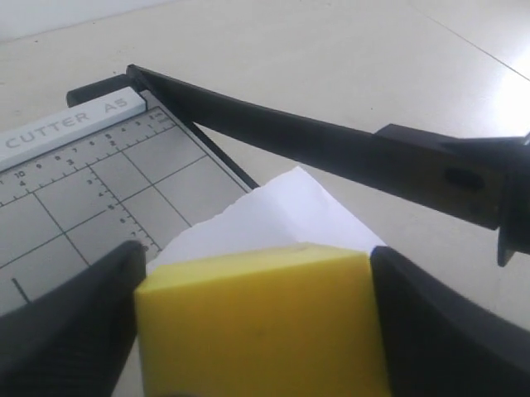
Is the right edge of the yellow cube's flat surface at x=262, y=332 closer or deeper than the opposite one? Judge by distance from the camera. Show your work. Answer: Normal (right, down, forward): (0.23, -0.16, -0.96)
Result: deeper
